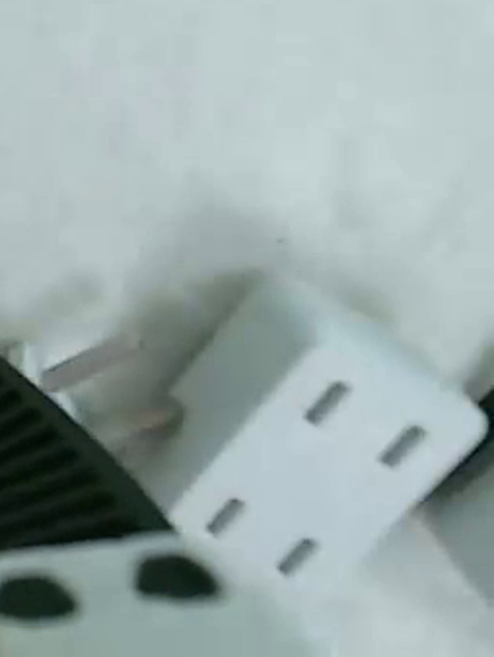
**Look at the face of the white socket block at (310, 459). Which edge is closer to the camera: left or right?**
Left.

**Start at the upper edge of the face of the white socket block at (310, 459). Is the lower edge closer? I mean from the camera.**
No.

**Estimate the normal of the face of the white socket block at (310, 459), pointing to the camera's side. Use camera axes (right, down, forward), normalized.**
x=0.32, y=0.51, z=-0.80

